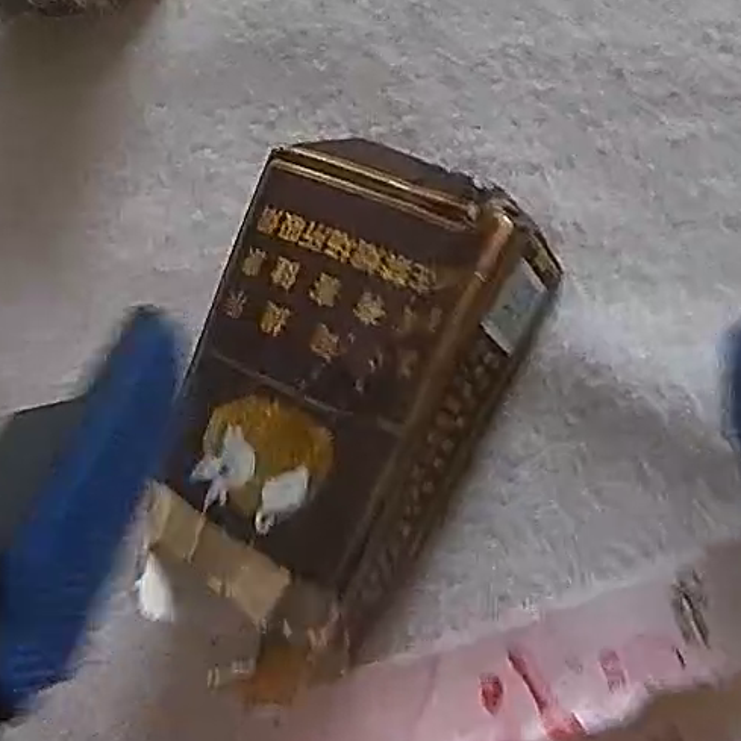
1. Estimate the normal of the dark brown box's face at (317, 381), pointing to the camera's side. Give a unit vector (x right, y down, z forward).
[-0.48, -0.13, -0.87]
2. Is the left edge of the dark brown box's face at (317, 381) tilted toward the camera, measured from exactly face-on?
no
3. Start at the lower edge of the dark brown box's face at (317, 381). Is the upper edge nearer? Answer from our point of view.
no
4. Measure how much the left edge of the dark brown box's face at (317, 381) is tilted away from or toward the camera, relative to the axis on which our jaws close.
away from the camera by 24°
